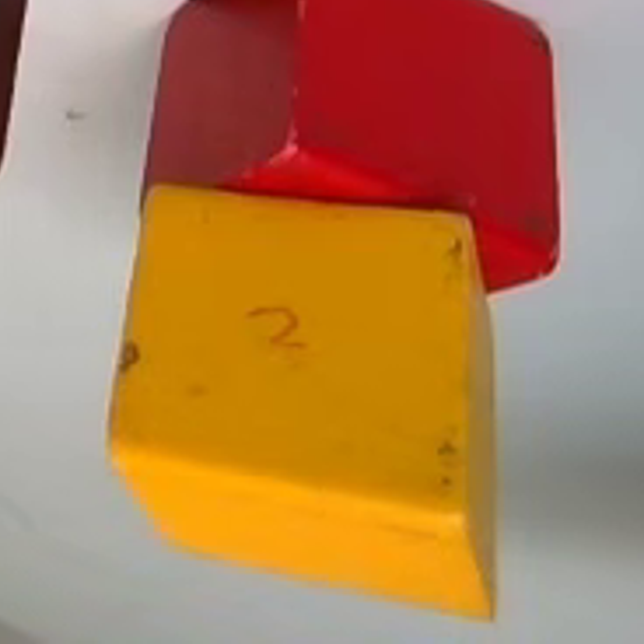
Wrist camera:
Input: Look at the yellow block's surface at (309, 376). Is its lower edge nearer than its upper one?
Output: yes
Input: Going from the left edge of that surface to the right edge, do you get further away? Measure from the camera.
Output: no
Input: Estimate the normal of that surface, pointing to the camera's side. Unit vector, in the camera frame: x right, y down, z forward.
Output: (-0.16, -0.37, -0.92)
